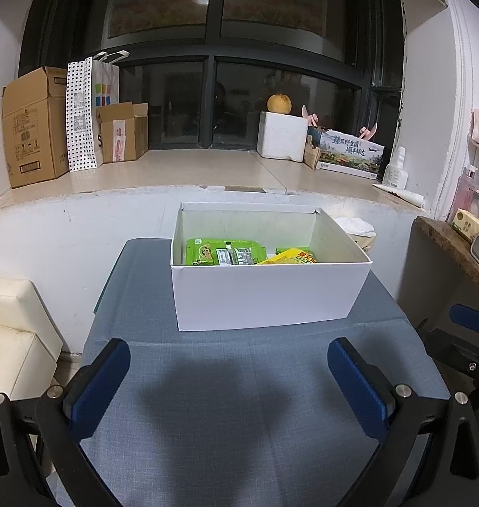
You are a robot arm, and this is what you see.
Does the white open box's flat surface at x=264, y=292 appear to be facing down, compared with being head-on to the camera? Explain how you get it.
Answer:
Normal (right, down, forward): x=0.15, y=0.57, z=-0.81
Result: yep
